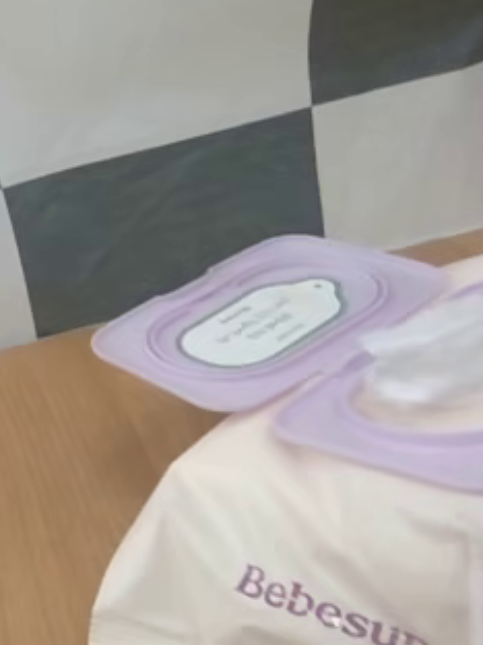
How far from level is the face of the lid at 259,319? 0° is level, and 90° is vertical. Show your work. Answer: Normal (right, down, forward): [-0.03, -0.85, -0.52]
Up: [-0.08, -0.85, -0.52]
Result: 3 deg
